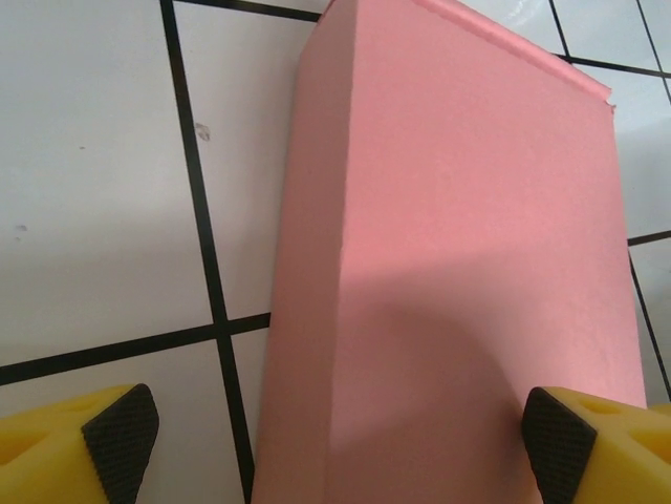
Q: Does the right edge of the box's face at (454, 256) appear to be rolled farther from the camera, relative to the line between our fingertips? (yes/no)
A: Yes.
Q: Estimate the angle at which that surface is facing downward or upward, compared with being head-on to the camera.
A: Up by 15 degrees.
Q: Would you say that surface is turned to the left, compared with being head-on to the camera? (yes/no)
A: No.
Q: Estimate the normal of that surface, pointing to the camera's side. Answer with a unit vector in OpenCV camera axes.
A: x=0.45, y=-0.20, z=-0.87
